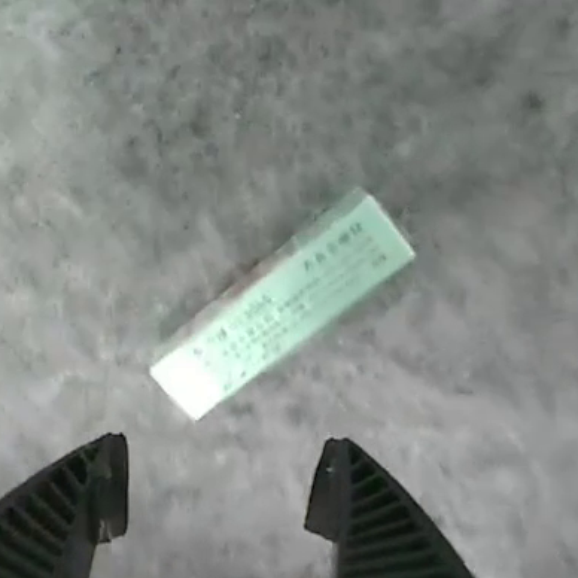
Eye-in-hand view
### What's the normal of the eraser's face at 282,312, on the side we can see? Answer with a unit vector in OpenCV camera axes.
x=0.06, y=0.20, z=-0.98

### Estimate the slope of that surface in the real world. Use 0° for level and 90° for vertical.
3°.

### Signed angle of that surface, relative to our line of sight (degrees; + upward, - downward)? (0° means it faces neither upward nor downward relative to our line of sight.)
-13

